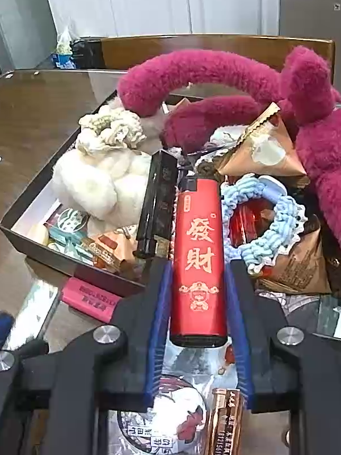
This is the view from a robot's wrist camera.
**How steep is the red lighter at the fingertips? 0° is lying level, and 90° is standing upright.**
3°.

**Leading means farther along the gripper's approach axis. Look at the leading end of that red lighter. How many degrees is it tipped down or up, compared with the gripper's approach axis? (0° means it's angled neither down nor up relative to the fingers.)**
34° up.

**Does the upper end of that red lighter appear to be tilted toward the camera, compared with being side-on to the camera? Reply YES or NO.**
NO

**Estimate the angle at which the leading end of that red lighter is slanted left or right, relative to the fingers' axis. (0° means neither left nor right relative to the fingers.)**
2° left.

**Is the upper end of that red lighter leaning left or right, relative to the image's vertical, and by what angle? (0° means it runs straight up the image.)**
2° left.

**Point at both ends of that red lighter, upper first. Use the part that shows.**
(195, 176) and (201, 347)

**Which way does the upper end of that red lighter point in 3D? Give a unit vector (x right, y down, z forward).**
x=0.02, y=-0.84, z=0.54

